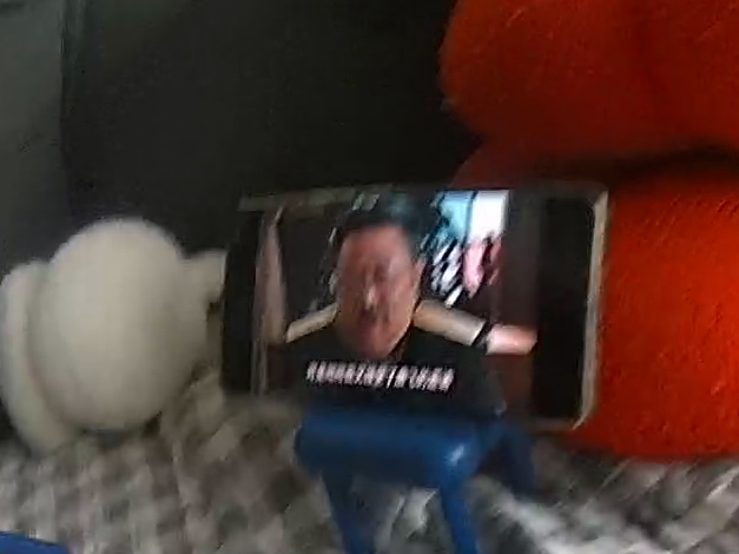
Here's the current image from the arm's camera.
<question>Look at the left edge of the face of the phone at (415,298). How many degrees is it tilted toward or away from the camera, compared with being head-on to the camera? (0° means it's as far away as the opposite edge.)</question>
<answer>32 deg away</answer>
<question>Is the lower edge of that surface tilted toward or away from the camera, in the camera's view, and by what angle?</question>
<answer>4 deg toward</answer>
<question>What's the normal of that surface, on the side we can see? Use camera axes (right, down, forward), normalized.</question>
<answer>x=-0.58, y=-0.08, z=-0.81</answer>
